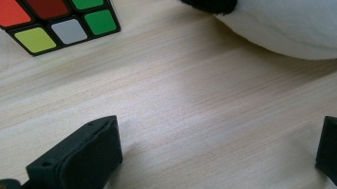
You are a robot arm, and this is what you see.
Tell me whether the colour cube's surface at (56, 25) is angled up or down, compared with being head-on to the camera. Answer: Down.
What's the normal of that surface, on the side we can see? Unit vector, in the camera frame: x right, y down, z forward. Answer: [0.32, 0.78, -0.54]
